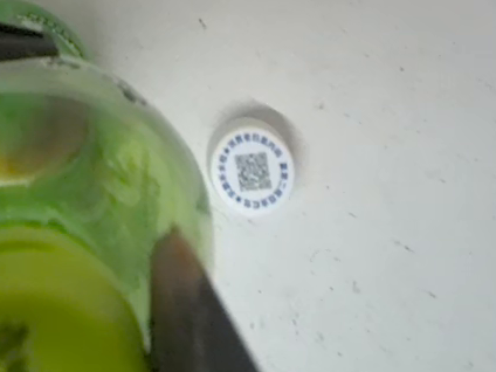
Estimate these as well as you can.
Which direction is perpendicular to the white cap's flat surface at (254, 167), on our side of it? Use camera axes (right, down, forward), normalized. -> x=0.14, y=0.27, z=-0.95
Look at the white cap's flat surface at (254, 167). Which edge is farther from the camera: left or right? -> the right edge
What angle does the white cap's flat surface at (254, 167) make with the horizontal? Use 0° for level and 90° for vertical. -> 3 deg
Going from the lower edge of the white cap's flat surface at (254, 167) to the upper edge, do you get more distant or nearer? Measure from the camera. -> nearer
